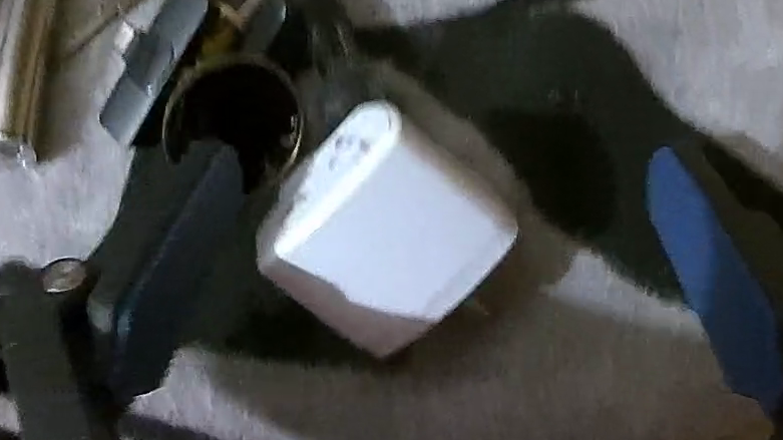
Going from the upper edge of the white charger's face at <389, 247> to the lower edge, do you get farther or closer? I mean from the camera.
farther
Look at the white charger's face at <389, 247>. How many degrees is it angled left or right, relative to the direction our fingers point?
7 degrees right
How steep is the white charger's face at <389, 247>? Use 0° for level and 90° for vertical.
50 degrees
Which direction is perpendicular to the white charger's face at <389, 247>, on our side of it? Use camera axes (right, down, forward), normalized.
(0.05, 0.48, -0.87)
